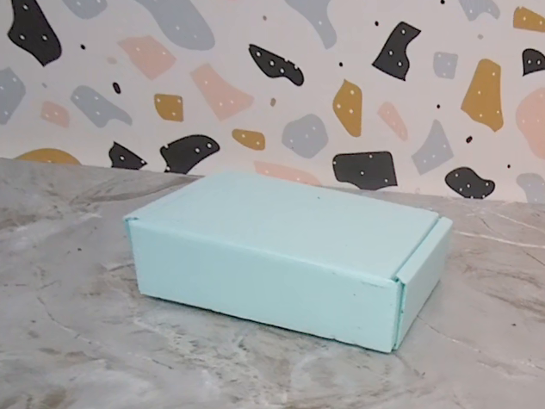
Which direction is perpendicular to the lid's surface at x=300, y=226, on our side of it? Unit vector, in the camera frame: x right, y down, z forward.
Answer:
[-0.04, -0.93, -0.36]
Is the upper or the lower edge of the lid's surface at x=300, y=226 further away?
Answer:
the upper edge
